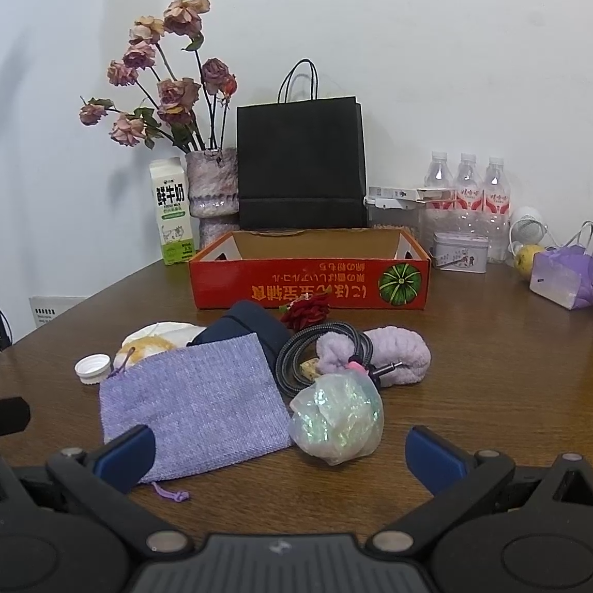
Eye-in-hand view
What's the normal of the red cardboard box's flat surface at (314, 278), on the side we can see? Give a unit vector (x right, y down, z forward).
x=-0.10, y=0.39, z=-0.91
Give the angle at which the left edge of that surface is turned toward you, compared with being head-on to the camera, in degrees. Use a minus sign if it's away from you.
-4
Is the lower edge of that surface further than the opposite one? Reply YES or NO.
YES
